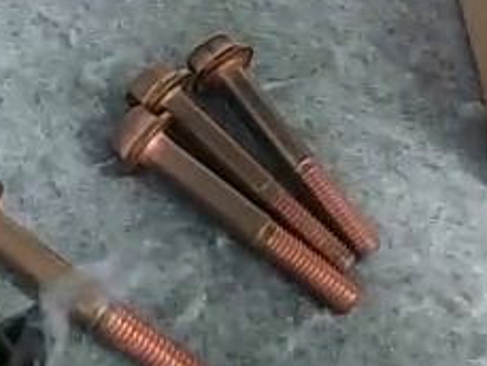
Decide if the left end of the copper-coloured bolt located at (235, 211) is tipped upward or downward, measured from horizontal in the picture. Upward
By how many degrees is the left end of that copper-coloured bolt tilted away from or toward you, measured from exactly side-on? Away from me by 2 deg
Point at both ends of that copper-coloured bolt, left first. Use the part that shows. (120, 121) and (354, 304)
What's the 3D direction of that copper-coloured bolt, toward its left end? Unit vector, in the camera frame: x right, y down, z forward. (-0.79, -0.62, 0.05)
